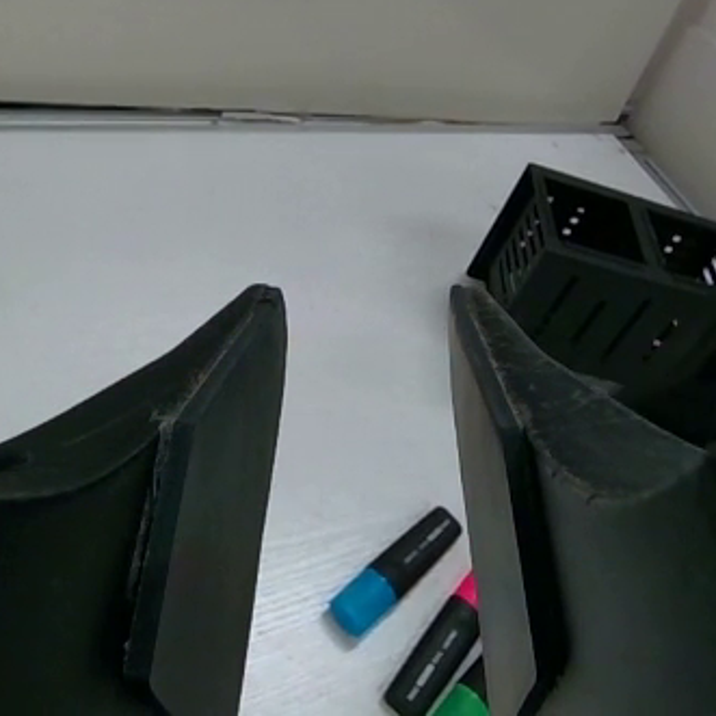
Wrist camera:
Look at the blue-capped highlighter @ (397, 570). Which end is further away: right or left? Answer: the right end
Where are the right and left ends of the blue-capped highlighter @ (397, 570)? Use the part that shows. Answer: (453, 517) and (338, 625)
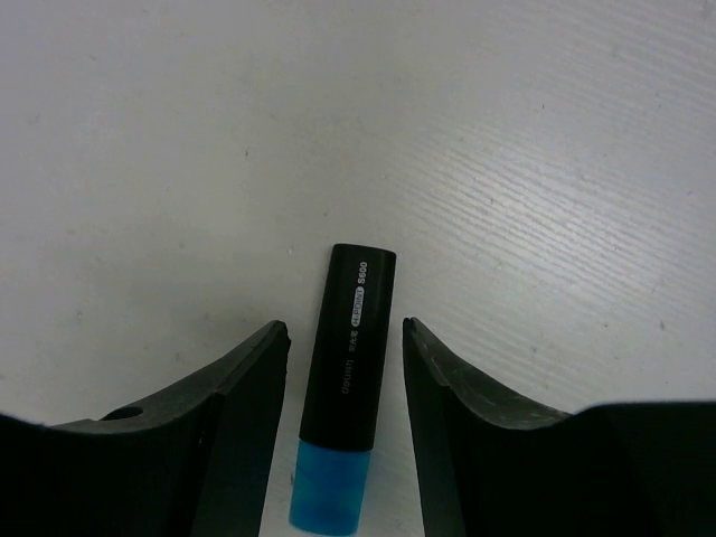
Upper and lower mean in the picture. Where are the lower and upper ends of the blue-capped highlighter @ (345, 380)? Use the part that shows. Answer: (319, 534) and (367, 247)
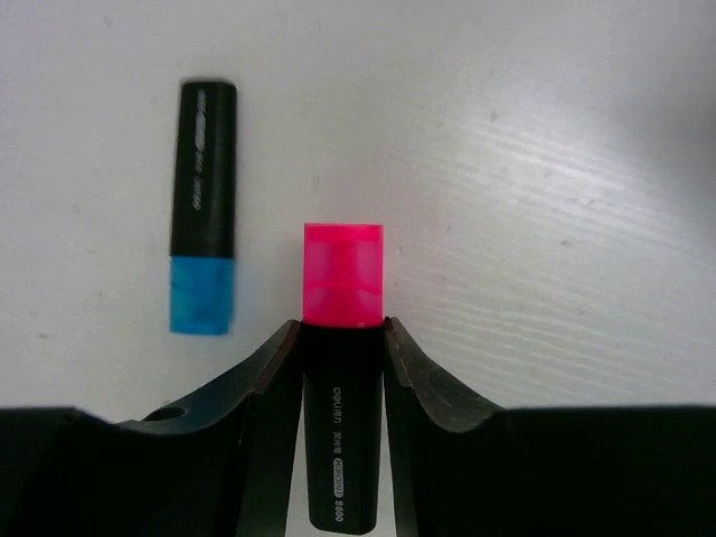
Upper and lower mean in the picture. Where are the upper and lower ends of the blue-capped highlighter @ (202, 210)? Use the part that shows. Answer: (207, 79) and (198, 334)
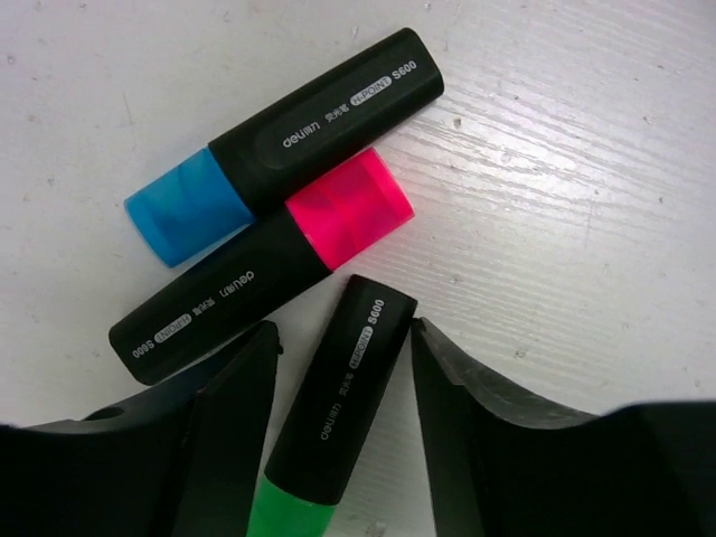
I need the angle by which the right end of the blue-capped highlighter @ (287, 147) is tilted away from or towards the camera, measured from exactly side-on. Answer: 1° away from the camera
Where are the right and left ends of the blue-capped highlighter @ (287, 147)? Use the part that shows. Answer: (430, 54) and (146, 241)
